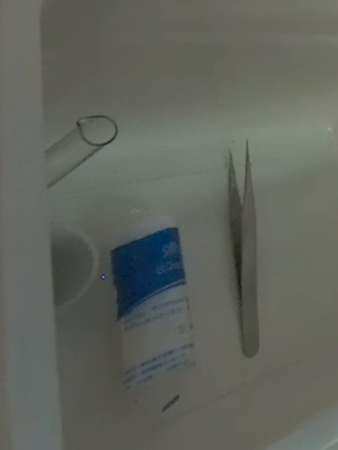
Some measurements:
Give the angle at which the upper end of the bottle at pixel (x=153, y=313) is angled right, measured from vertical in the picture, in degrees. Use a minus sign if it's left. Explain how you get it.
Ends: upper (x=142, y=221); lower (x=165, y=412)
Result: -7
